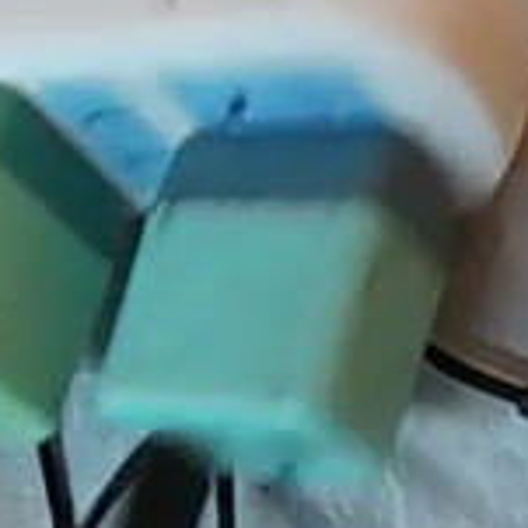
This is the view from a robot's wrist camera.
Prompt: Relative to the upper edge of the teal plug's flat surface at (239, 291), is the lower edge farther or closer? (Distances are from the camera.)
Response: Closer.

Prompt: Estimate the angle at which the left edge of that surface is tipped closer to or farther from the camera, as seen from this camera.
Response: 32° farther from the camera.

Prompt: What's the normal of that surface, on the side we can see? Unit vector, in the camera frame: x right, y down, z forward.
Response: (-0.49, -0.36, -0.80)

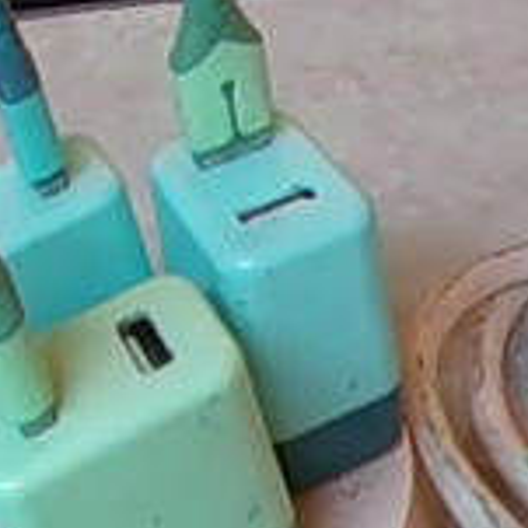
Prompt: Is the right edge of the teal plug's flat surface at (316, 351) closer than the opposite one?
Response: No.

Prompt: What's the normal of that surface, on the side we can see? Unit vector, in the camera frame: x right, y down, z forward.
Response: (0.31, 0.50, -0.81)

